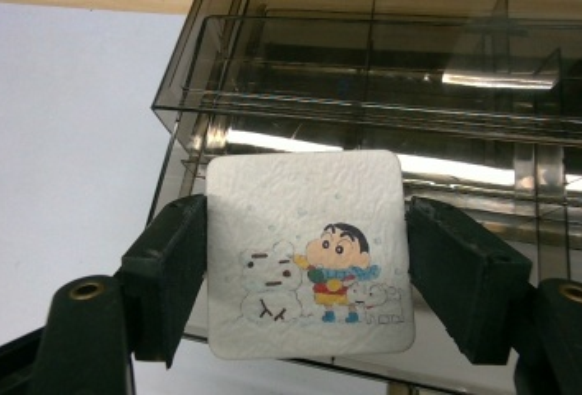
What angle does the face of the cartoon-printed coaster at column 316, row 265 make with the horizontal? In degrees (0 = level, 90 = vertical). 11 deg
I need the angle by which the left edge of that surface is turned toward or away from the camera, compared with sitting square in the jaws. away by 5 deg
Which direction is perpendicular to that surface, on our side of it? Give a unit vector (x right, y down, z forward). (-0.03, -0.19, -0.98)
